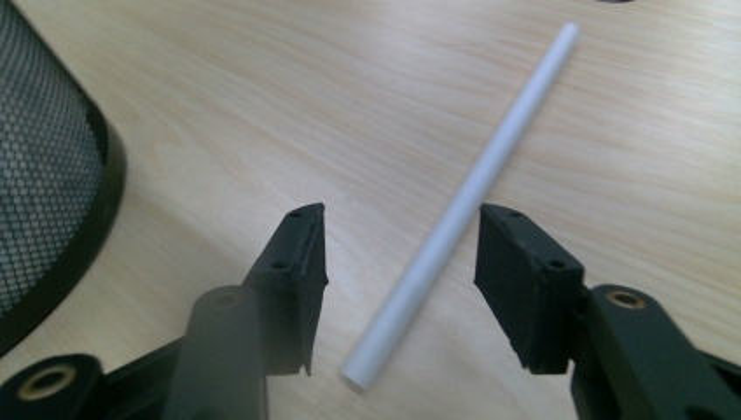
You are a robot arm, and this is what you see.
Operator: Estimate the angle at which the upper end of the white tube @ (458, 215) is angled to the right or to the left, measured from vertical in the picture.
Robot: right by 32°
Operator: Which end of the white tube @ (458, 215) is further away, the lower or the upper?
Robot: upper
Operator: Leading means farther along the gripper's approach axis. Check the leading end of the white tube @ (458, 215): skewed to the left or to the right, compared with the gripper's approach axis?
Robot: right
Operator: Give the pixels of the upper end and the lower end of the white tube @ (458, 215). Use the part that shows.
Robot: (576, 24) and (353, 385)
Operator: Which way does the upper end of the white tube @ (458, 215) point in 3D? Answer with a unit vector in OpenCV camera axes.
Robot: (0.55, -0.75, 0.37)
